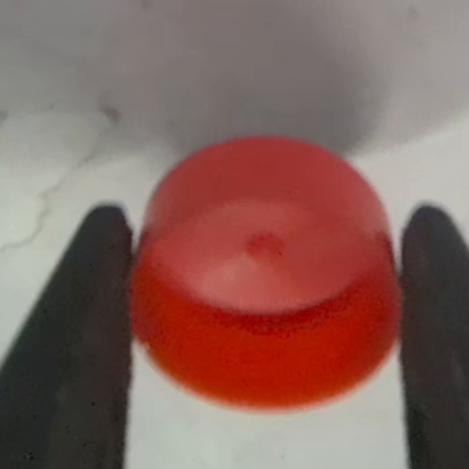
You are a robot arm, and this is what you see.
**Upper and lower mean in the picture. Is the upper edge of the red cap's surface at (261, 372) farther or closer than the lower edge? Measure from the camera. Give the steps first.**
Normal (right, down, forward): [-0.07, 0.54, -0.84]
Result: closer

